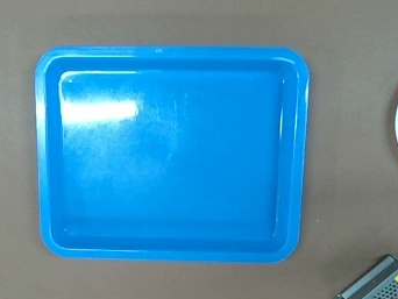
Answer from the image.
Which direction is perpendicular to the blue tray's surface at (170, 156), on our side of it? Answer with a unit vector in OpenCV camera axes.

x=0.03, y=0.02, z=-1.00

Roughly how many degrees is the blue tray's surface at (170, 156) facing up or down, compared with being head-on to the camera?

down by 2 degrees

